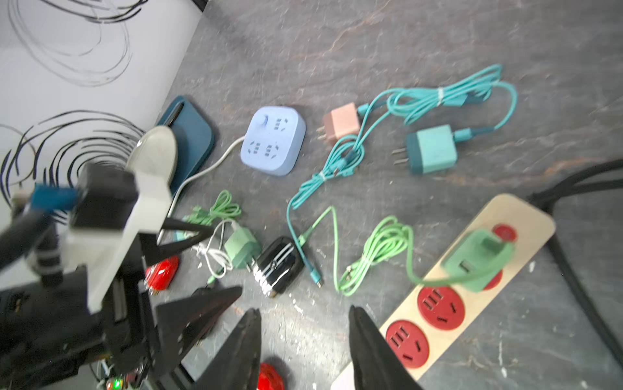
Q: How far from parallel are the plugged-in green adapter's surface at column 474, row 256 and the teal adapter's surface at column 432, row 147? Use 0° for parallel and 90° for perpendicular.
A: 8°
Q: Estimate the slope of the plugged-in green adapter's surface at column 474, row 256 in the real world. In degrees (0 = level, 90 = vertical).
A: 5°
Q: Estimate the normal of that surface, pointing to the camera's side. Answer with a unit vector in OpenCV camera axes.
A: x=-0.50, y=-0.22, z=-0.83
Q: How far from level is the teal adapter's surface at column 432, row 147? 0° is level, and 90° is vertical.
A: 3°
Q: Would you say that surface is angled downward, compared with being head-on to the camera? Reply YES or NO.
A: NO
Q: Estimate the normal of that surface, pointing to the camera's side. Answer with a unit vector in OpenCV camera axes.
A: x=-0.37, y=-0.24, z=-0.90
